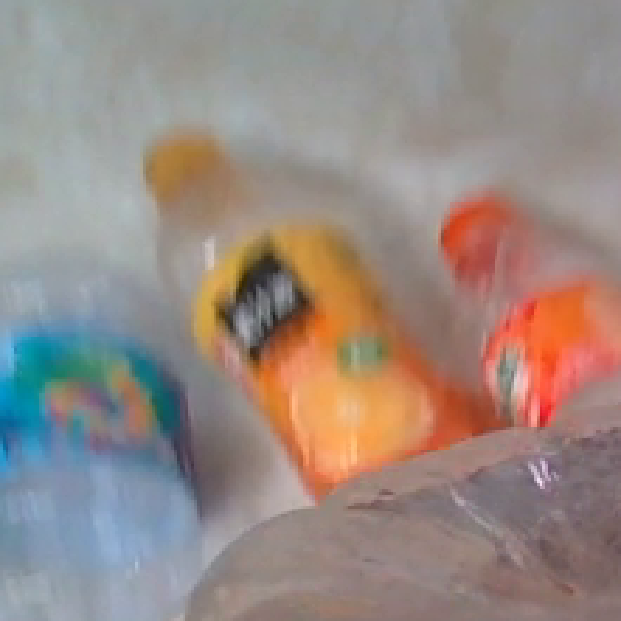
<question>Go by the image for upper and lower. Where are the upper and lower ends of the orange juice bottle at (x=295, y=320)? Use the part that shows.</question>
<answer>(x=161, y=139) and (x=414, y=480)</answer>
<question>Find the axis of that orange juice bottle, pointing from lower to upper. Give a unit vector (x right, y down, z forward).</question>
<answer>(-0.42, -0.59, 0.69)</answer>
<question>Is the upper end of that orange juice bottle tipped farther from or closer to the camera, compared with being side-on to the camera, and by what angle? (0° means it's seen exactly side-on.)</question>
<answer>45° farther</answer>
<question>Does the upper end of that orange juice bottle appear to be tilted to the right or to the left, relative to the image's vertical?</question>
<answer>left</answer>
